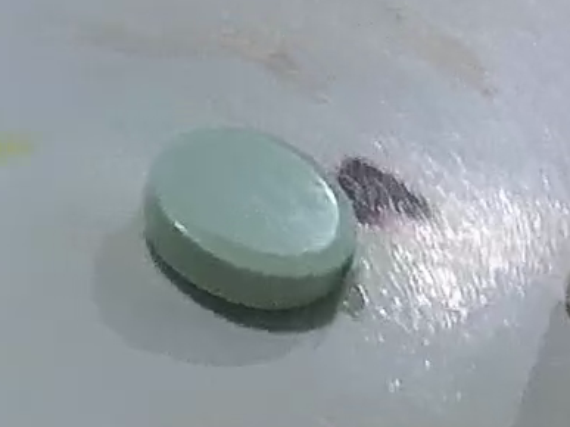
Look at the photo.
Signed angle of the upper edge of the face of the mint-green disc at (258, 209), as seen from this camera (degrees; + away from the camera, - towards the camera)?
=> 46
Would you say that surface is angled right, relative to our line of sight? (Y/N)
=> Y
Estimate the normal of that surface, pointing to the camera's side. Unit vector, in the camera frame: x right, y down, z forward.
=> [0.28, -0.69, -0.66]
